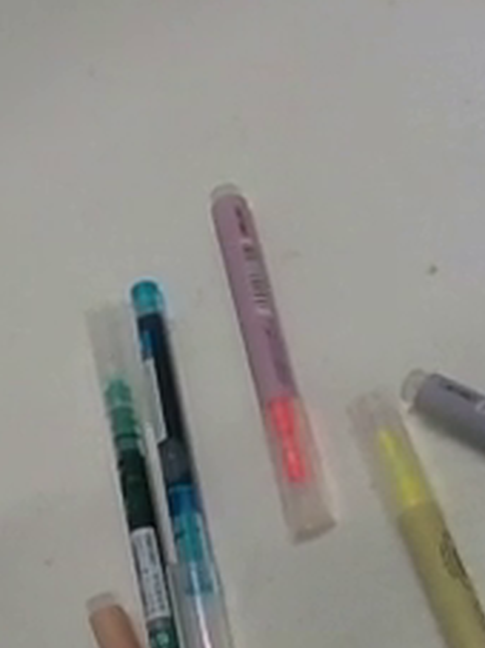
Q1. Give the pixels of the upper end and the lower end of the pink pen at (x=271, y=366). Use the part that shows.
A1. (x=224, y=186) and (x=315, y=537)

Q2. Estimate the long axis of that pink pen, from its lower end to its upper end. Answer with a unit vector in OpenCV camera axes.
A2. x=-0.23, y=-0.82, z=0.52

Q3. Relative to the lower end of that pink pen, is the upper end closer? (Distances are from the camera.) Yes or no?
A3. no

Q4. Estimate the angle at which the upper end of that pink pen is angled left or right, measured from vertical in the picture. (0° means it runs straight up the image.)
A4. left by 14 deg

